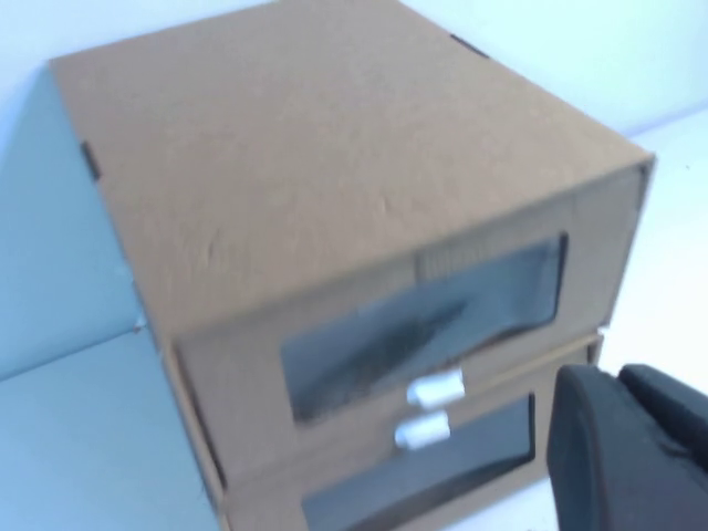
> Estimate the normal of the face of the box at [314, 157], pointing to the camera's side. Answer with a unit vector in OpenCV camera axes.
[-0.07, -0.75, -0.66]
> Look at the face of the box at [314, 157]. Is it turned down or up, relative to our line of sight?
up
